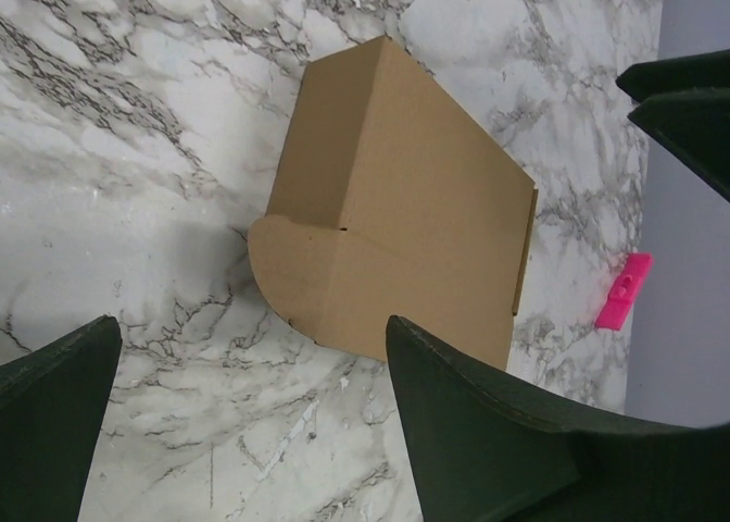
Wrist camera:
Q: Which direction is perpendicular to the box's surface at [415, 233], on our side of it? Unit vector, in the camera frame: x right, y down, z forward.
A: [0.77, 0.06, -0.64]
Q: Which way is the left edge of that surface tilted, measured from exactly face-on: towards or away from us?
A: Towards us.
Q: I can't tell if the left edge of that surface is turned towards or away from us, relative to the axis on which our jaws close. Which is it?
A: Towards us.
